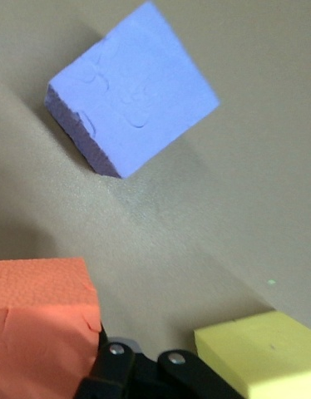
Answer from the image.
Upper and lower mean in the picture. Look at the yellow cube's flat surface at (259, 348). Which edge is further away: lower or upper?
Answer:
the upper edge
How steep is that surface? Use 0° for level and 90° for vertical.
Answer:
88°
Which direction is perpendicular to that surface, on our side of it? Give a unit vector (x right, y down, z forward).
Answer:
[-0.17, -0.96, -0.22]
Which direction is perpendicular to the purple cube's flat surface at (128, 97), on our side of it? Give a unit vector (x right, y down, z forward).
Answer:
[0.35, 0.12, -0.93]
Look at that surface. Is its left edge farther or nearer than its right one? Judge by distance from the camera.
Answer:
nearer
